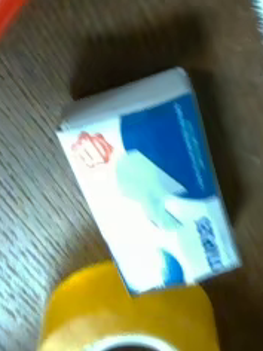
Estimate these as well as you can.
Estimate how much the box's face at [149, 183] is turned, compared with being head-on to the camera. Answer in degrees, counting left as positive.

0

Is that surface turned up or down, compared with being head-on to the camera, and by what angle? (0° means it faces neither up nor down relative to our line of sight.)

31 degrees down

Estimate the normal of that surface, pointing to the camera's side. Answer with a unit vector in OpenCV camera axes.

x=-0.03, y=0.50, z=-0.86

